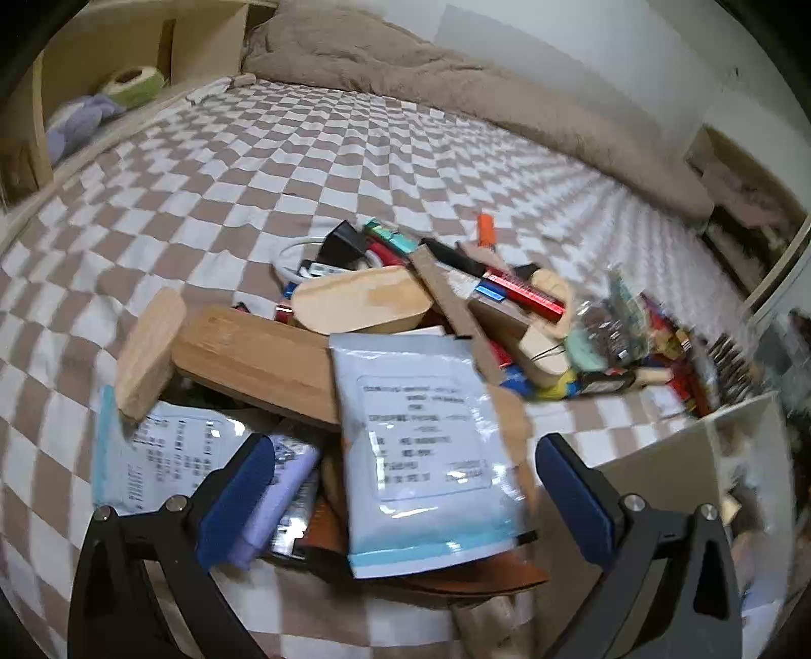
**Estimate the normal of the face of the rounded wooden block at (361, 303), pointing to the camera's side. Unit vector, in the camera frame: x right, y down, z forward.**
(0.39, -0.55, -0.74)

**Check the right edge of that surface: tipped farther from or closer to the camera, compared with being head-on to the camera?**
Farther from the camera

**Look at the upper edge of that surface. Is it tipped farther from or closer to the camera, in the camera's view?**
Farther from the camera

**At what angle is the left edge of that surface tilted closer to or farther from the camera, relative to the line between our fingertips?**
21° closer to the camera

